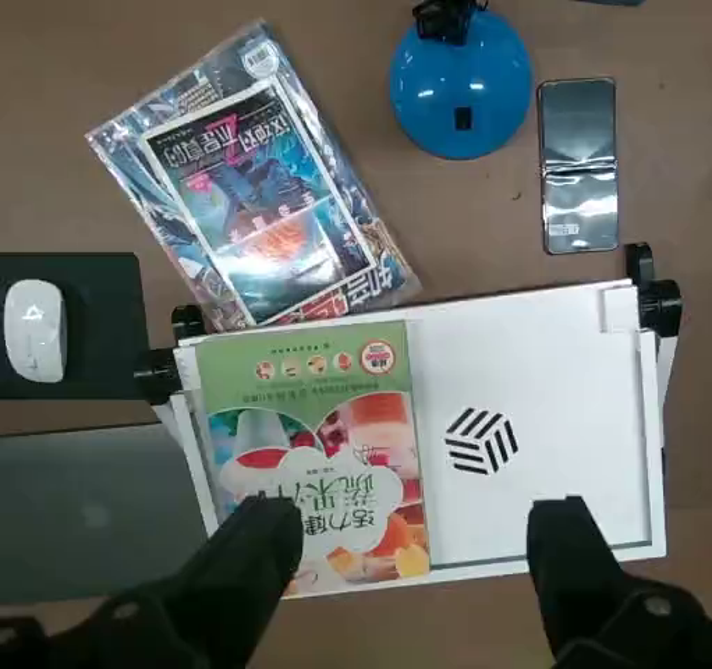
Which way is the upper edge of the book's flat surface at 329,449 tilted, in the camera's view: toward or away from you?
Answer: Toward
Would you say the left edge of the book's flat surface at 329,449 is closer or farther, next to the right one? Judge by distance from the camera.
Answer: Farther
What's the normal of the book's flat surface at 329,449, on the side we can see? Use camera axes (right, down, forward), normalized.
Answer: [-0.16, 0.21, -0.96]
